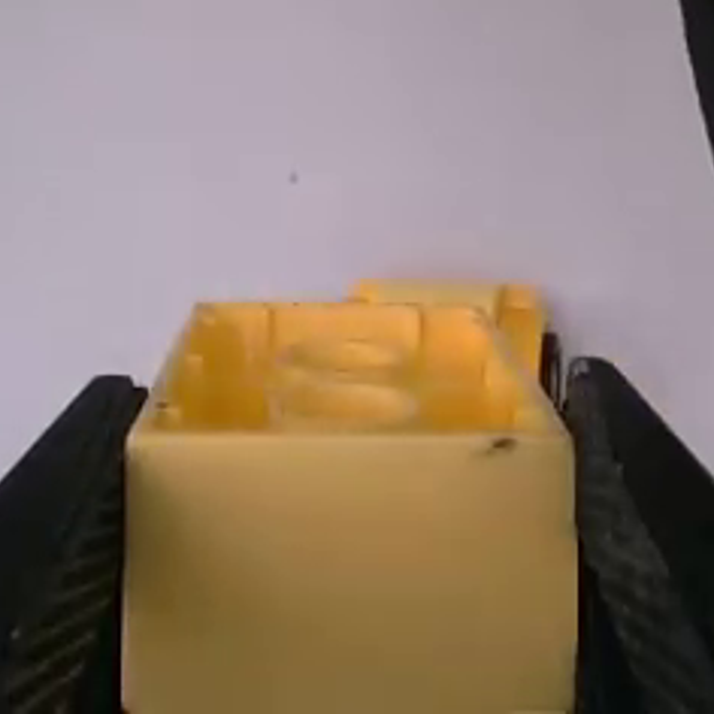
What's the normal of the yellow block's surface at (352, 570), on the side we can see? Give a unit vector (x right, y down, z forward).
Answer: x=0.03, y=0.26, z=-0.96
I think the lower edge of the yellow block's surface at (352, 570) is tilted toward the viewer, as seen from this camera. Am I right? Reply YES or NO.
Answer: NO
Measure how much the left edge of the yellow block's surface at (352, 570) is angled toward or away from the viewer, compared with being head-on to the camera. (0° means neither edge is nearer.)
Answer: toward by 2 deg
